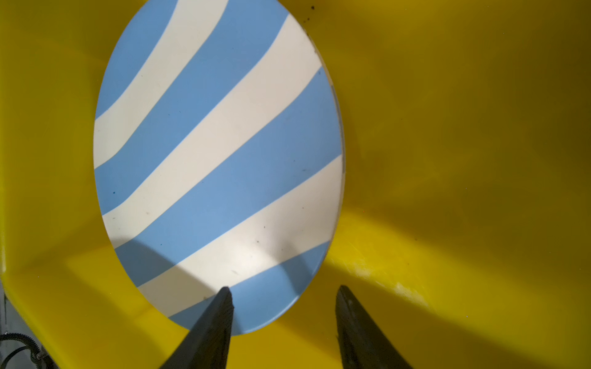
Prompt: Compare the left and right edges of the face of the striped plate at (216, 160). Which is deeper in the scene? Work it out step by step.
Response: Normal (right, down, forward): (-0.36, 0.11, -0.93)
Result: Left

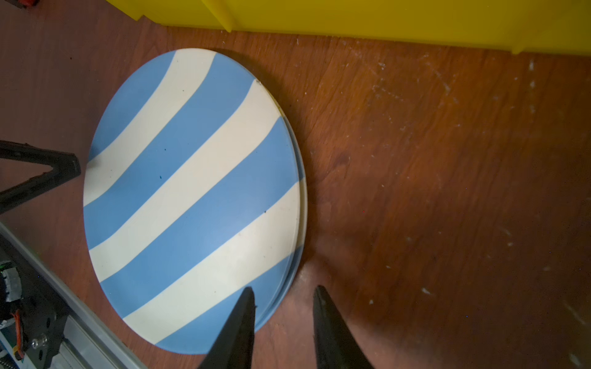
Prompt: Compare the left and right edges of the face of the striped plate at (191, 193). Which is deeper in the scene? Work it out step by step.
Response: Normal (right, down, forward): (-0.31, 0.01, -0.95)
Result: Left

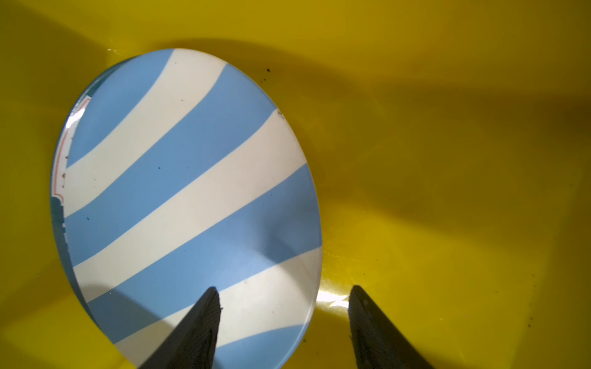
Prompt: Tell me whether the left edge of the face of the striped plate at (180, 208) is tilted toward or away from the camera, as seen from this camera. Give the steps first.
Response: Normal (right, down, forward): (-0.20, 0.11, -0.97)
Result: Away

